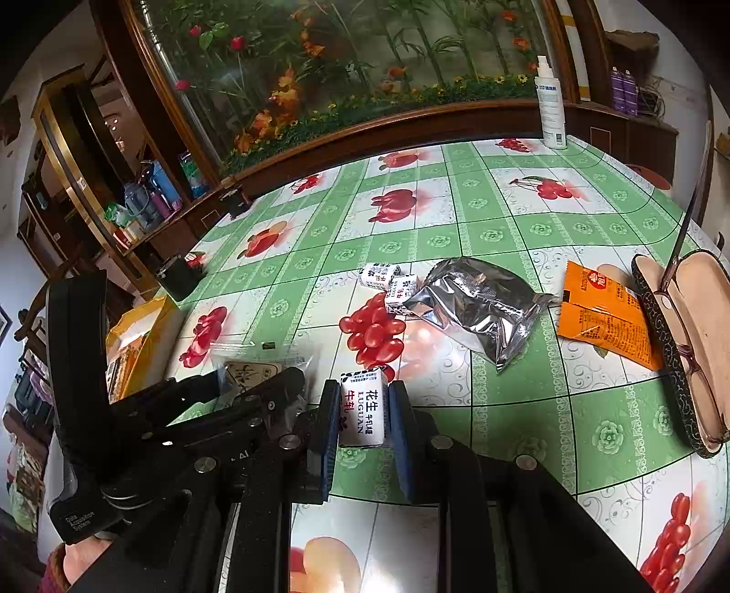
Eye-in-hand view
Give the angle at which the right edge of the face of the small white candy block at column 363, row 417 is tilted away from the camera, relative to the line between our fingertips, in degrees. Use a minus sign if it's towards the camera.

-20

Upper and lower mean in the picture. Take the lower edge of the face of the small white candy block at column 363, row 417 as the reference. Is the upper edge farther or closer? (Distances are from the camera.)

Farther

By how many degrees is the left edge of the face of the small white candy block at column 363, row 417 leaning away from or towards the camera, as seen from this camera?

Away by 19°

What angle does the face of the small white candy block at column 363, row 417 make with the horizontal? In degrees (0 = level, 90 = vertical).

11°

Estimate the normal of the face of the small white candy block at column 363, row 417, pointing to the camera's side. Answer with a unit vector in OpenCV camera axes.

x=-0.32, y=-0.55, z=-0.77

